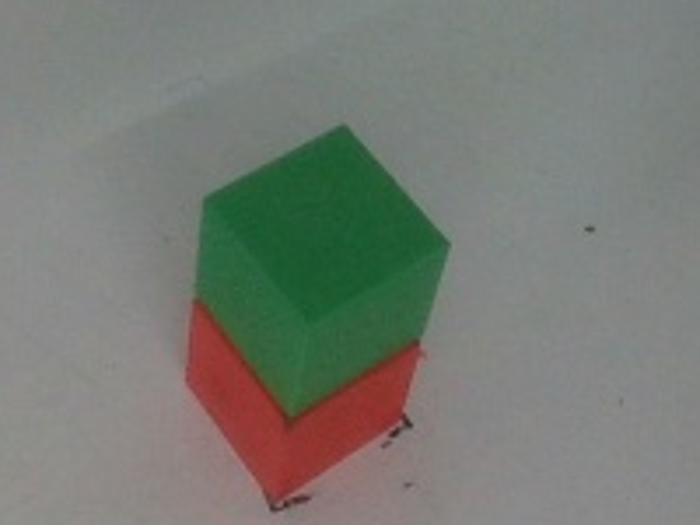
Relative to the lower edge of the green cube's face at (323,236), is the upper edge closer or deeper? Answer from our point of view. deeper
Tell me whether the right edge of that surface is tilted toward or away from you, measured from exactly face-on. away
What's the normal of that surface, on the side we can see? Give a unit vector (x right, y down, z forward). [0.14, -0.47, -0.87]
